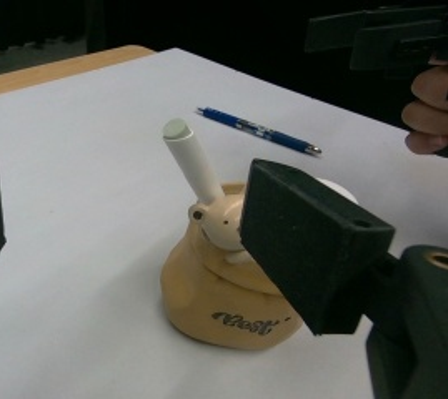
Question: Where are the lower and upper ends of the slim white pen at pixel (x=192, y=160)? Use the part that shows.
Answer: (x=214, y=200) and (x=170, y=120)

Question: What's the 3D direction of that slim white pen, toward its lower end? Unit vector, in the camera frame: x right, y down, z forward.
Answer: (0.30, 0.60, 0.74)

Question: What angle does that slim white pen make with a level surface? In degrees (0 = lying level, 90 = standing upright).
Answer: 54°

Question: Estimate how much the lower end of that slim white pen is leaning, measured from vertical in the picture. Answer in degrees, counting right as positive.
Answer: 29

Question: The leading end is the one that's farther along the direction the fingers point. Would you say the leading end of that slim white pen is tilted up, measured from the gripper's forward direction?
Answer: no

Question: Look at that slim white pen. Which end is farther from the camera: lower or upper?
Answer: lower

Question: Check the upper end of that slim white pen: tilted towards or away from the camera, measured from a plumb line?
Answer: towards

